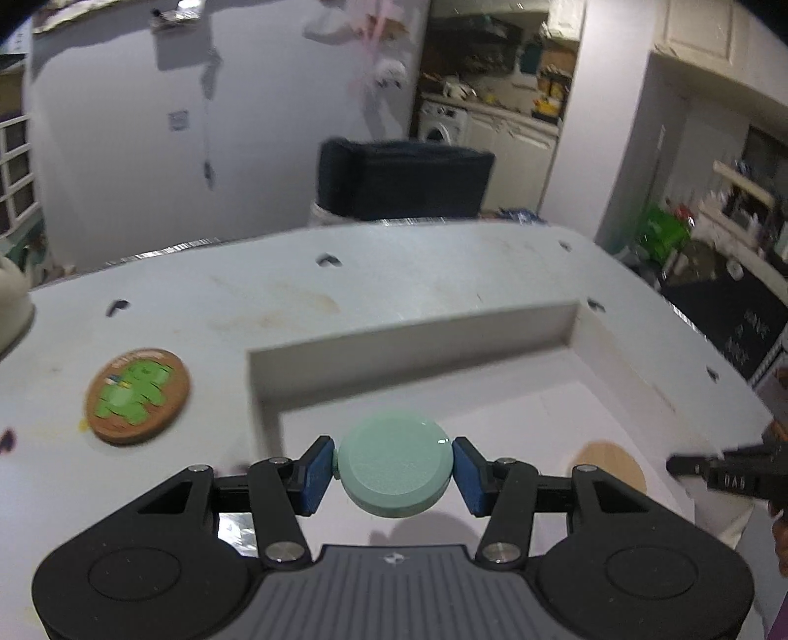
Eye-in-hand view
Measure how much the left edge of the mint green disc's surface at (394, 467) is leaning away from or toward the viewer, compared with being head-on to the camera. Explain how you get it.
Normal (right, down, forward): (-0.08, -0.74, -0.67)
Result: 5 degrees away
